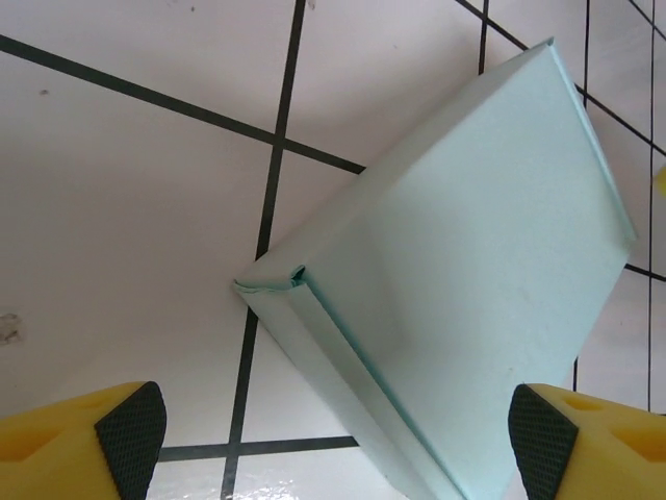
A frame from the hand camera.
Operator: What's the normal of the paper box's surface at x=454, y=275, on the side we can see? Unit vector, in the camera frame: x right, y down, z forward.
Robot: [0.52, -0.07, -0.85]
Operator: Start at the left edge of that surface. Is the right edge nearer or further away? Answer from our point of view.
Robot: Further away.
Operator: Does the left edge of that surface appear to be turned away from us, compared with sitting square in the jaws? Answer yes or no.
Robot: No.
